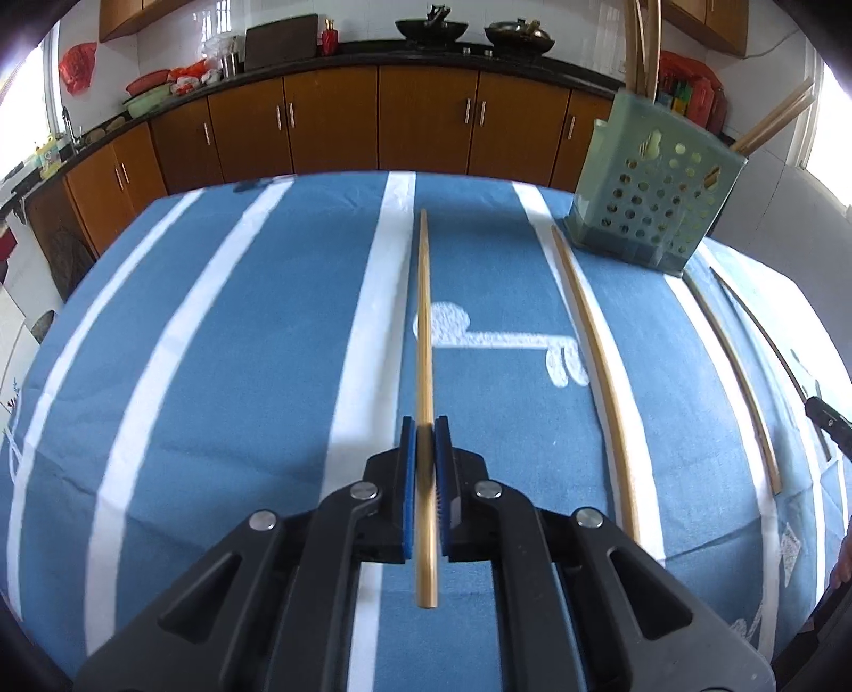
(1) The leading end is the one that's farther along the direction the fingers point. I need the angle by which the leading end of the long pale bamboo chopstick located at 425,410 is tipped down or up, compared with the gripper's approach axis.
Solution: up by 33 degrees
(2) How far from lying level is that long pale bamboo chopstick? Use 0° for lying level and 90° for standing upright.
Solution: 3 degrees
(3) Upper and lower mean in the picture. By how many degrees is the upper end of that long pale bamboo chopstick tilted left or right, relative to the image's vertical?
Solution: left by 1 degree
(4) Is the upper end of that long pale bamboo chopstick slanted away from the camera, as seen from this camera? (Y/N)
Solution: Y
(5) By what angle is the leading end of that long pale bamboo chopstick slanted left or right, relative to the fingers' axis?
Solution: left by 1 degree
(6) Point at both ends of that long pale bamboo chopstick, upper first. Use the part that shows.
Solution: 422,209 and 428,608
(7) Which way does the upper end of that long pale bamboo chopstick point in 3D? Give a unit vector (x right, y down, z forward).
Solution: x=-0.01, y=-0.75, z=0.67
